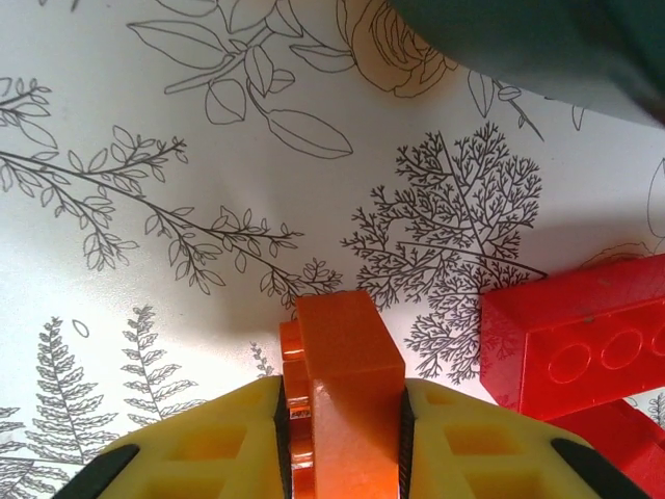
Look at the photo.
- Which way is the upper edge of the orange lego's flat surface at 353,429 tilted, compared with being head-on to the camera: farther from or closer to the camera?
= Closer
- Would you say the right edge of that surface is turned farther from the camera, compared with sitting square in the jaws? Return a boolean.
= True
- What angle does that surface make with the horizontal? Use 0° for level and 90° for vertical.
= 3 deg
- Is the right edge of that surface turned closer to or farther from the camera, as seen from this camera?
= Farther
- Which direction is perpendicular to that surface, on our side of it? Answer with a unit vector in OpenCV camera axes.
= (0.18, 0.32, -0.93)
